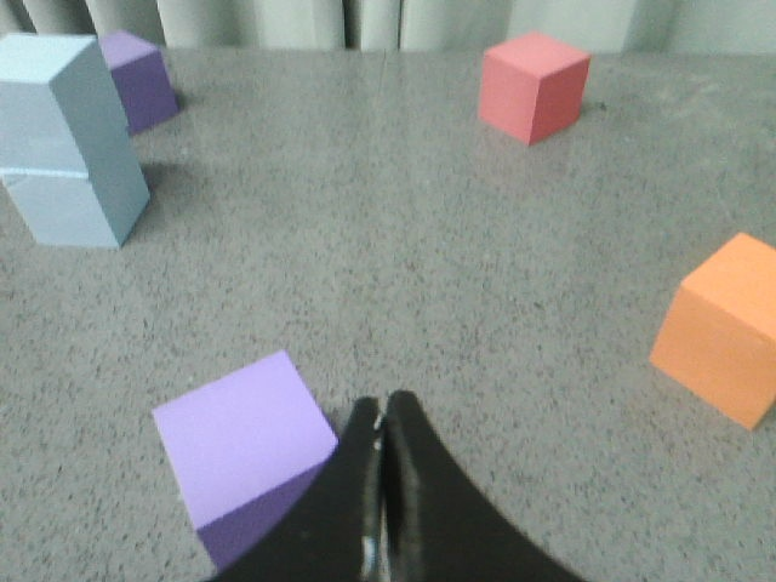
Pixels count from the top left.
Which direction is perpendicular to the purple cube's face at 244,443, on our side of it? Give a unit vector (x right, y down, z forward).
[0.00, -0.69, -0.72]
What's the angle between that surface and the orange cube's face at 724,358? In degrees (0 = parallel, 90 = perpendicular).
89 deg
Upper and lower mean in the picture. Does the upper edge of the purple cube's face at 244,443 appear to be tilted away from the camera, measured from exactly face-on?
yes
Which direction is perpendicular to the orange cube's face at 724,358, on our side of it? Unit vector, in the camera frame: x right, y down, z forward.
[-0.77, 0.45, -0.45]
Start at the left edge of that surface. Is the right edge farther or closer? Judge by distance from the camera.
closer
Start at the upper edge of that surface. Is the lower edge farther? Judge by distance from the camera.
yes
